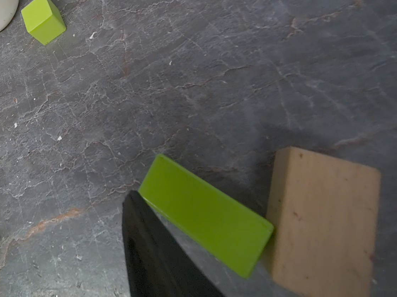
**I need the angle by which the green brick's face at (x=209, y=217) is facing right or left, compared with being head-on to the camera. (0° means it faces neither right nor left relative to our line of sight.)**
2° right

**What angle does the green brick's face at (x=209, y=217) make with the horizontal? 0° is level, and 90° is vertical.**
1°

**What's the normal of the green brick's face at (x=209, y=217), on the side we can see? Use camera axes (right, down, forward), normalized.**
[0.03, -0.06, -1.00]

